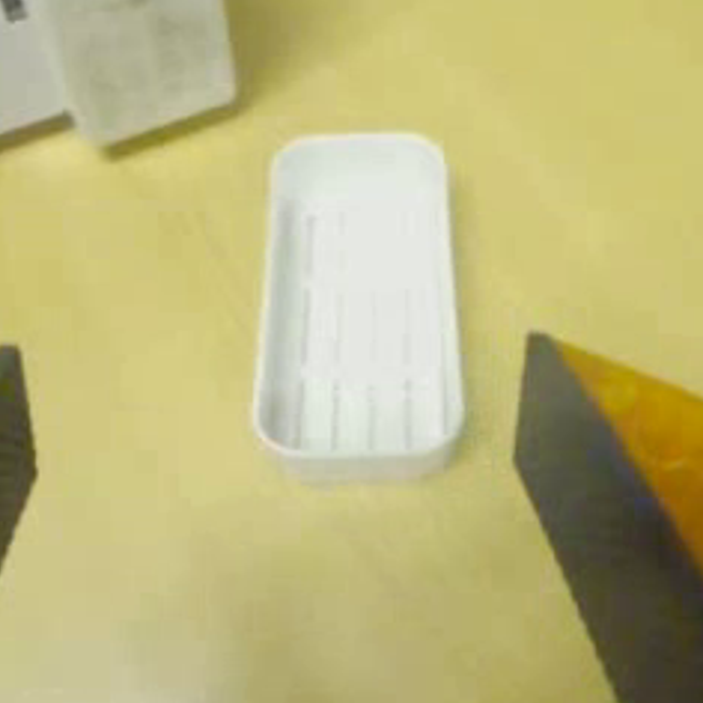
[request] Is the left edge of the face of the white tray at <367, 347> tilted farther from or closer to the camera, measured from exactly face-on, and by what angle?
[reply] 5 degrees farther from the camera
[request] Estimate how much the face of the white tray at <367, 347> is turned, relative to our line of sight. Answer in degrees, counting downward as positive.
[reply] -22
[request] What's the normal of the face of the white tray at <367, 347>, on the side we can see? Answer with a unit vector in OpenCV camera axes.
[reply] [-0.10, -0.36, -0.93]
